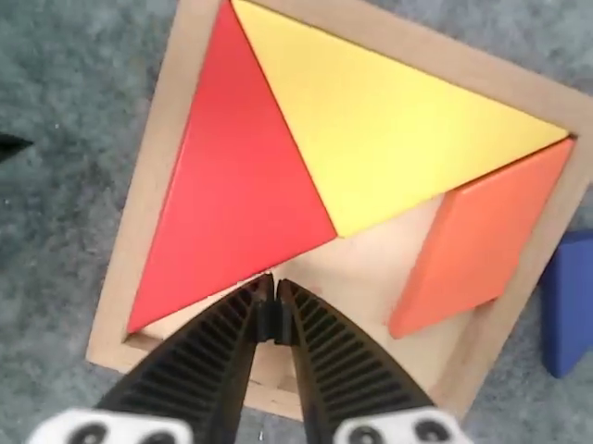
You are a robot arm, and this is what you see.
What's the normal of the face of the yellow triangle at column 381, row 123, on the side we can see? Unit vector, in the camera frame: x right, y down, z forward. [0.06, 0.25, -0.97]
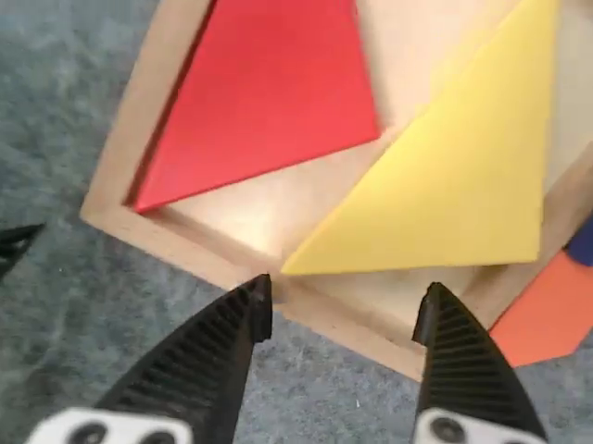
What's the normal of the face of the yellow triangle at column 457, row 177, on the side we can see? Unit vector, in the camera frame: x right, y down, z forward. [-0.03, 0.34, -0.94]
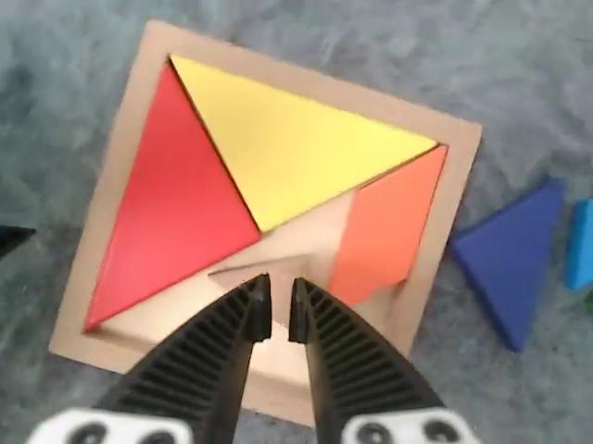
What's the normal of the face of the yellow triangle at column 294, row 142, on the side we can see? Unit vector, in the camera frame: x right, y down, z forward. [0.02, 0.05, -1.00]
